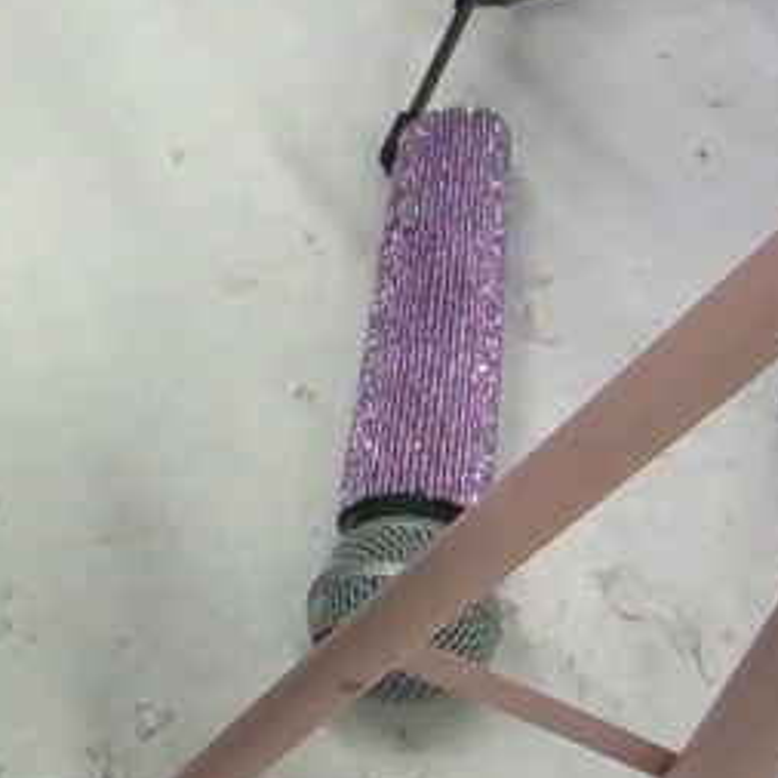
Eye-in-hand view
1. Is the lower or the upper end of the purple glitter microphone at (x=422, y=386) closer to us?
the lower end
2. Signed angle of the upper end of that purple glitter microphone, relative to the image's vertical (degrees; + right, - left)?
12
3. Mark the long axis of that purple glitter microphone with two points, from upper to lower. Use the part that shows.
(x=480, y=109) and (x=365, y=651)
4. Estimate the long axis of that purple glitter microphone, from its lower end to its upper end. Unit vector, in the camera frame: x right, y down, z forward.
[0.14, -0.73, 0.67]
